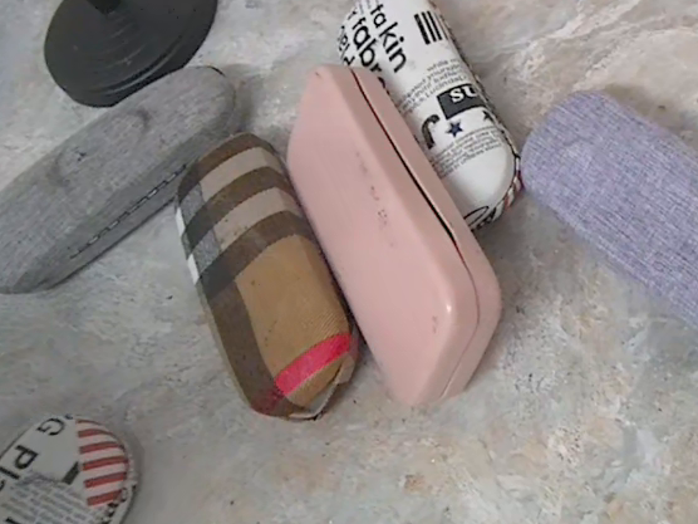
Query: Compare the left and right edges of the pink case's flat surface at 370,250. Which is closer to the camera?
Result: Right
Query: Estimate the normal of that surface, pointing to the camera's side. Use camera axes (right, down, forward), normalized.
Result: (-0.88, 0.03, -0.46)
